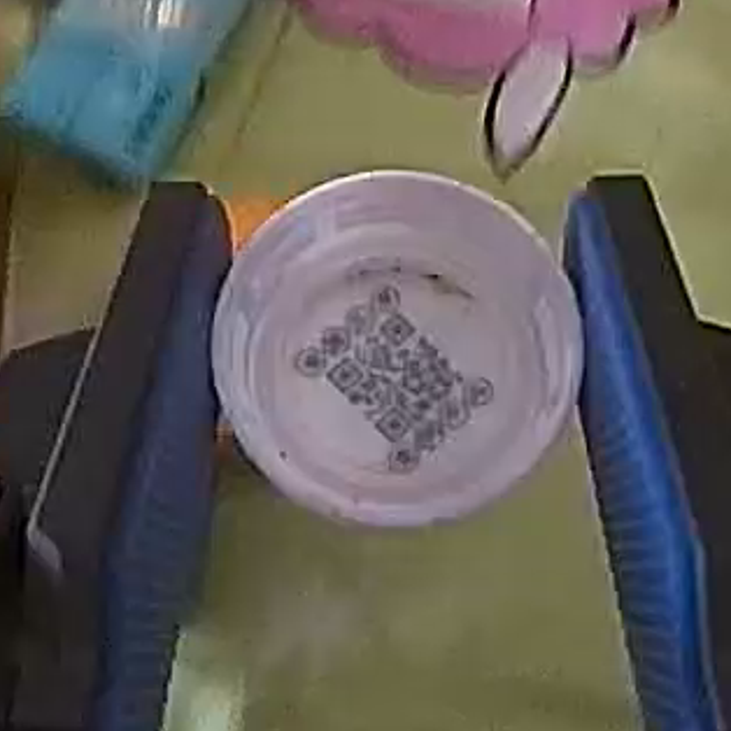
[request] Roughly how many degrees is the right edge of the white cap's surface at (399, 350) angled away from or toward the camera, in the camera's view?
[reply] 11° toward the camera
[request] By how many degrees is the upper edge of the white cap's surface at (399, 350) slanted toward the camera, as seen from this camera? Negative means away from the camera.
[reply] 2
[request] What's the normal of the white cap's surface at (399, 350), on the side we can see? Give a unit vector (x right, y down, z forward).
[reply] (-0.21, 0.05, -0.98)
